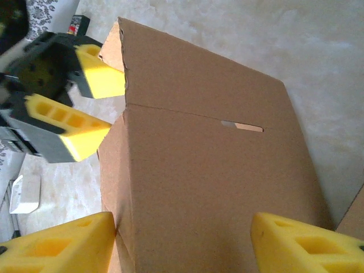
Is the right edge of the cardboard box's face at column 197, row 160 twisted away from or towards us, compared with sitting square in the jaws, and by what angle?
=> Away by 35 deg
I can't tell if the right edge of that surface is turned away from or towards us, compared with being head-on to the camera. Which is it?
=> Away
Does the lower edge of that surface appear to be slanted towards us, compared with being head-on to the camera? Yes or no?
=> Yes
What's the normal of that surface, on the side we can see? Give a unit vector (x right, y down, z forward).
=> x=0.57, y=-0.36, z=-0.74
